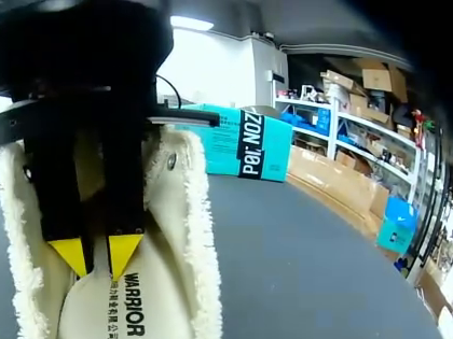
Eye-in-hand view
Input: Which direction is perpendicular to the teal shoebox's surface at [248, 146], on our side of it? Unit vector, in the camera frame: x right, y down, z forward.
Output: (0.44, 0.25, -0.86)
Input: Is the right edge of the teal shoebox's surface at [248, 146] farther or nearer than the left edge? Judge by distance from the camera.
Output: farther
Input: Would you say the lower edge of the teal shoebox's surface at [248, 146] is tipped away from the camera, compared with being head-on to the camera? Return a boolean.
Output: true
